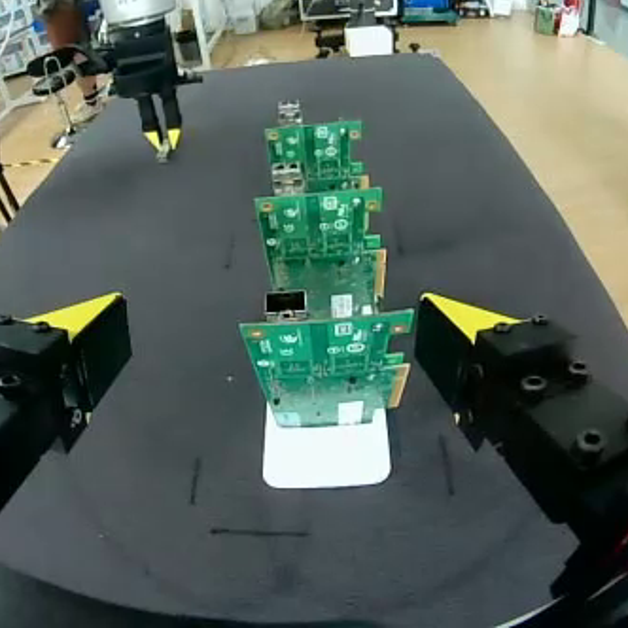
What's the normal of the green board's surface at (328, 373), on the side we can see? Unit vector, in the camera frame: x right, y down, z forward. [0.02, 0.81, -0.59]
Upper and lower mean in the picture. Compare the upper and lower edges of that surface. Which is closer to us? the upper edge
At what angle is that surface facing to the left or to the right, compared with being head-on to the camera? 5 deg to the right
